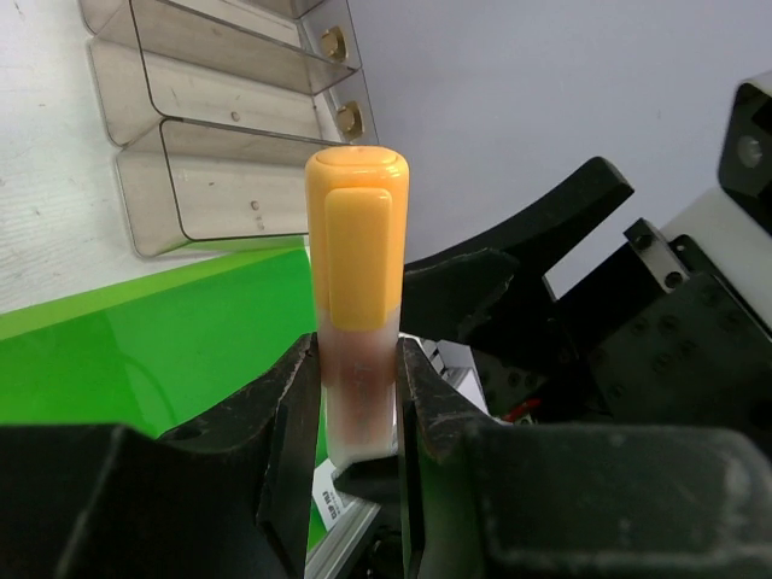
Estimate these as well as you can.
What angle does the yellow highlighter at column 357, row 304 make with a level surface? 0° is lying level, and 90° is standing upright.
30°.
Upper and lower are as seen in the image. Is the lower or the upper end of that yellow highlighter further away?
Lower.
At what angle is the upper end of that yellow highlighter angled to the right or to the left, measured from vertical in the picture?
Left by 1°.
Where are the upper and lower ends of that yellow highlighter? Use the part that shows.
column 355, row 146 and column 359, row 465
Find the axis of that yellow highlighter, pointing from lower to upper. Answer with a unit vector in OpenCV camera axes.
[0.03, -0.80, -0.59]
